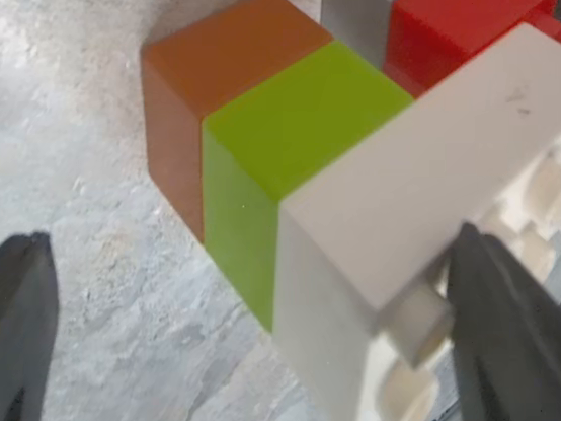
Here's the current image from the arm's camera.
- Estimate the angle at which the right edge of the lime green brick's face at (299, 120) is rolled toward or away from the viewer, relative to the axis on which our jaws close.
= Away by 2 degrees
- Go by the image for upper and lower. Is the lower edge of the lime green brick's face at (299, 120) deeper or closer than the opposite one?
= Closer
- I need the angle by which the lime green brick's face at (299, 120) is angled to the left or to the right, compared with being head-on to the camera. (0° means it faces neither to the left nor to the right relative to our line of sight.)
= Right by 5 degrees
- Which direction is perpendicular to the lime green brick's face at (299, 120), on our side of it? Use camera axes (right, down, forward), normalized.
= (0.05, -0.56, -0.83)
